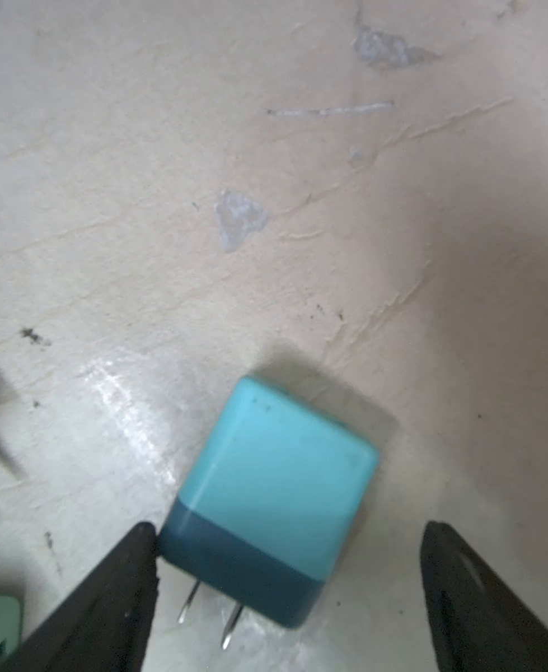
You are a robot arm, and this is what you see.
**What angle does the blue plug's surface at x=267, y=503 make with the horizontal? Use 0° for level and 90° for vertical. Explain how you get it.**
Normal (right, down, forward): x=0.00, y=-0.11, z=-0.99
Up: x=-0.03, y=-0.04, z=-1.00
Result: 4°

